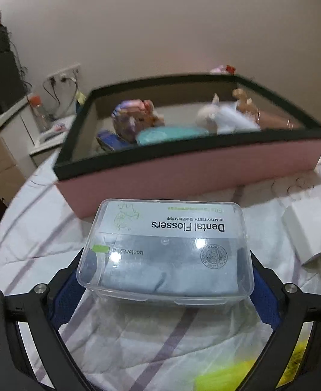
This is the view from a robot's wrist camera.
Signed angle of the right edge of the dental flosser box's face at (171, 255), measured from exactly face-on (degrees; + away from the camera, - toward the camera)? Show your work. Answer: Normal (right, down, forward): [-0.06, -0.60, -0.80]
Result: 0
